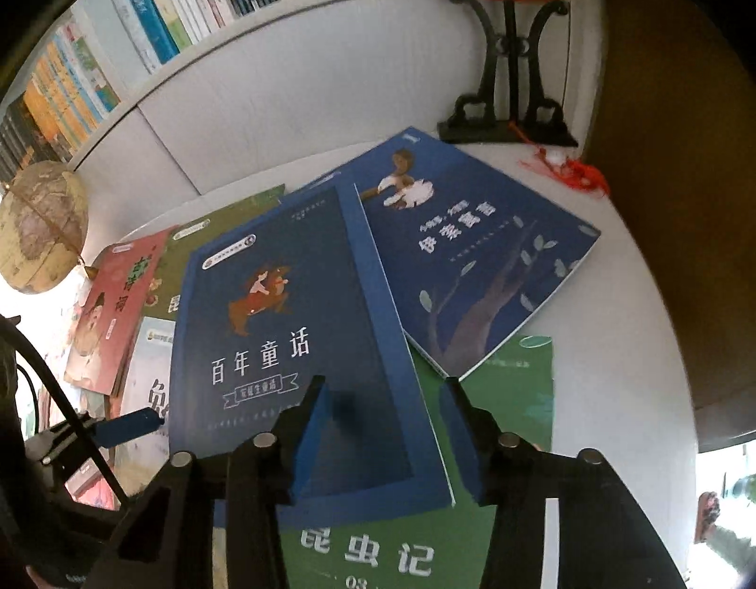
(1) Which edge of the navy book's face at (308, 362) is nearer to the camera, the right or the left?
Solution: Right
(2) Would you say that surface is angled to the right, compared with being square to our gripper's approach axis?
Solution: No
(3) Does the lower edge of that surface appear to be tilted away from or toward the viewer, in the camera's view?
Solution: Toward
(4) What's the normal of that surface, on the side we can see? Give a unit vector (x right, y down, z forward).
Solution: (-0.28, -0.49, -0.82)
